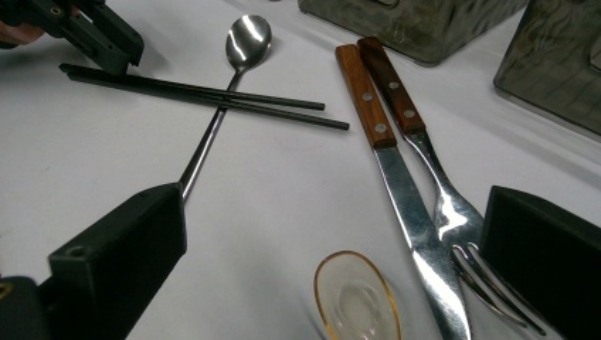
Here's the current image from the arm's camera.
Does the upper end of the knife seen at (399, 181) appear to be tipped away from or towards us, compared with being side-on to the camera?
away from us
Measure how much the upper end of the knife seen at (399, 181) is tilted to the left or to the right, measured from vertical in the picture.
to the left by 22°
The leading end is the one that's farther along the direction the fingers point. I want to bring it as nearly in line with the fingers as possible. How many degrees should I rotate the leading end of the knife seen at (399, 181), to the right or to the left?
turn it to the right by 11°
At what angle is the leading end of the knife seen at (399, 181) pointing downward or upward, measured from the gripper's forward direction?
upward by 36°
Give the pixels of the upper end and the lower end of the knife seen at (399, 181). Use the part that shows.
(342, 45) and (463, 339)
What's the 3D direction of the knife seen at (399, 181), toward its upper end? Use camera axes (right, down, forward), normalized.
(-0.15, -0.80, 0.58)
